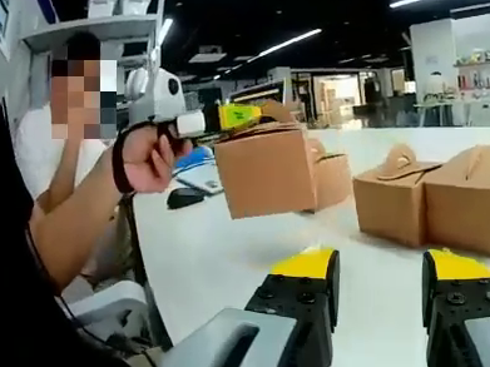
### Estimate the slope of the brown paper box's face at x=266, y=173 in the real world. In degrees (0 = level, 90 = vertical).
88°

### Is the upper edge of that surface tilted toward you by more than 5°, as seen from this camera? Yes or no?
yes

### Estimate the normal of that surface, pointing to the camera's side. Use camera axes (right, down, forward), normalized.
x=-0.20, y=0.27, z=-0.94

